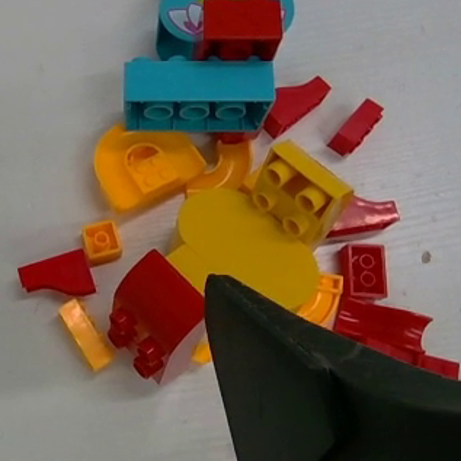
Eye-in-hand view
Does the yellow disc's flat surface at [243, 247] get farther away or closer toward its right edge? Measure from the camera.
farther away
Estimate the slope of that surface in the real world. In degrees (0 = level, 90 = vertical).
16°
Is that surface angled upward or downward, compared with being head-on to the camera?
upward
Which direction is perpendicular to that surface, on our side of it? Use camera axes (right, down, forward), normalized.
(0.20, -0.52, -0.83)
